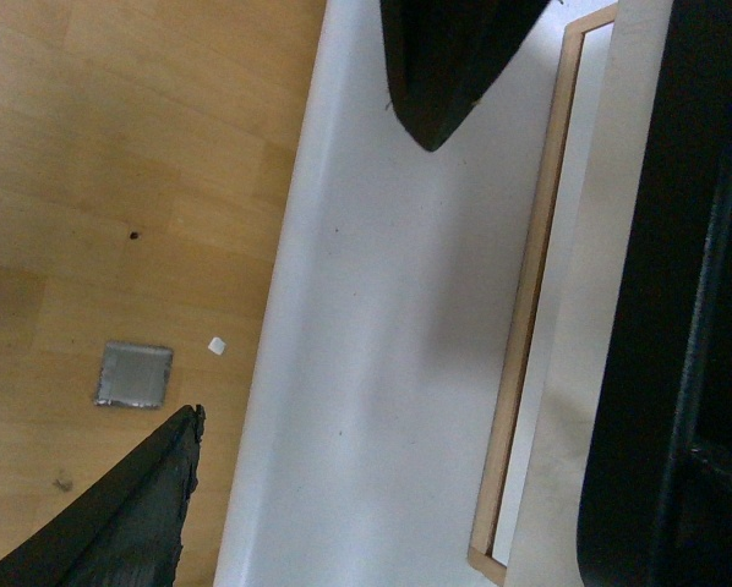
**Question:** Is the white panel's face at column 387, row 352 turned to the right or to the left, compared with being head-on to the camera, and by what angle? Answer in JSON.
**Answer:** {"direction": "right", "degrees": 37}

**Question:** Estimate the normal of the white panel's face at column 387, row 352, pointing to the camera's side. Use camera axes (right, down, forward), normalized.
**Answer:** (0.56, 0.04, -0.83)

